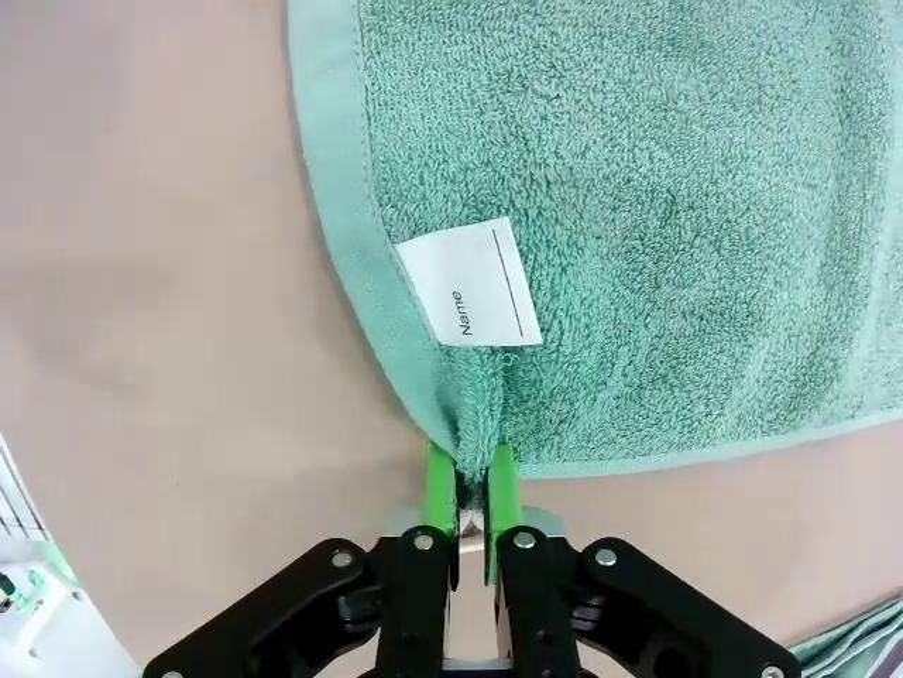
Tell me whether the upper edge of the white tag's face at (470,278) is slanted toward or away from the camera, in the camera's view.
toward the camera
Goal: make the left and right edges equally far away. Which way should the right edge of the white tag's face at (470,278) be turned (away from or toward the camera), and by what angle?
turn it away from the camera by 4°
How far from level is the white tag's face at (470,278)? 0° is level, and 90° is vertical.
11°
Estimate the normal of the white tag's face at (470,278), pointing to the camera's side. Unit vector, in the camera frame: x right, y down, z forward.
x=-0.10, y=0.26, z=-0.96
